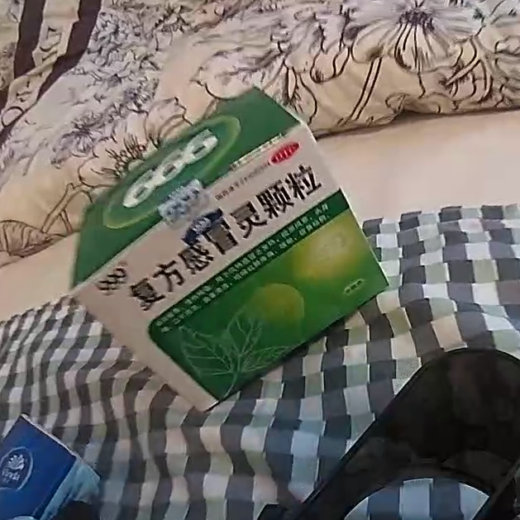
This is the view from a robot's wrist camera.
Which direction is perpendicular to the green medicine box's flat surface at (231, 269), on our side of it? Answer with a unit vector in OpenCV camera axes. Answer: x=0.23, y=0.46, z=-0.86
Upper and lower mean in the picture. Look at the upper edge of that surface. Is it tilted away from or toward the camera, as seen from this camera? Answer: Toward.
